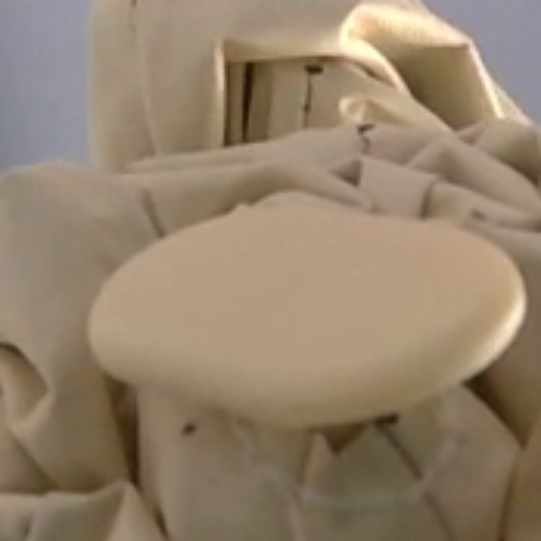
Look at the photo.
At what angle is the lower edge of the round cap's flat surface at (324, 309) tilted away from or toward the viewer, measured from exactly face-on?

49° toward

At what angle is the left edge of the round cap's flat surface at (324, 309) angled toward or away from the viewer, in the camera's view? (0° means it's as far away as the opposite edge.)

6° away

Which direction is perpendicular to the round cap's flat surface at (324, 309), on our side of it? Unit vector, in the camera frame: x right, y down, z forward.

[-0.10, -0.77, -0.63]

